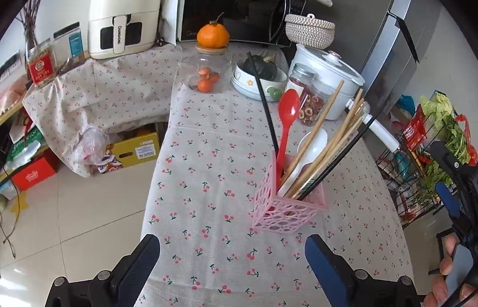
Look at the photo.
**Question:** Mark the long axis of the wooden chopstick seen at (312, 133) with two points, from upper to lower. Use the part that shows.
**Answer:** (343, 80) and (278, 186)

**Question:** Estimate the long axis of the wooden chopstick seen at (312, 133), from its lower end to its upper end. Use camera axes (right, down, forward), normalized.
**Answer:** (0.45, -0.85, -0.28)

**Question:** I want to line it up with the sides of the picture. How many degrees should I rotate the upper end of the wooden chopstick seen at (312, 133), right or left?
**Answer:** turn it left by 31 deg

